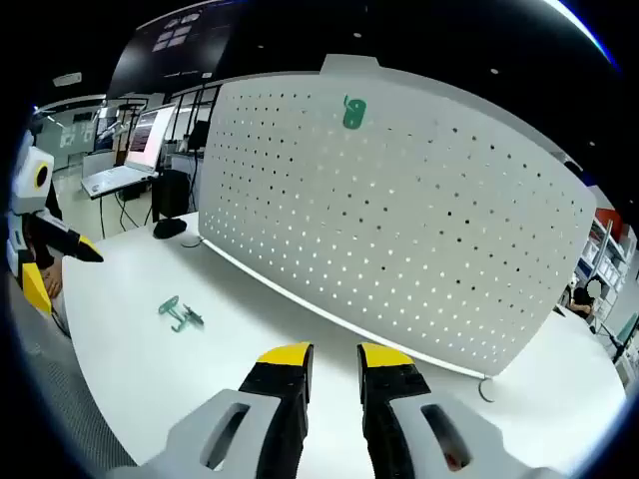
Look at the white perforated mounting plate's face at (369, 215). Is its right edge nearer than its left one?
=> yes
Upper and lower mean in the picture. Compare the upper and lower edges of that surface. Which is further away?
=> the lower edge
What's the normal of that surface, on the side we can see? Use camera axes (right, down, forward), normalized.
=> x=-0.45, y=0.25, z=-0.86
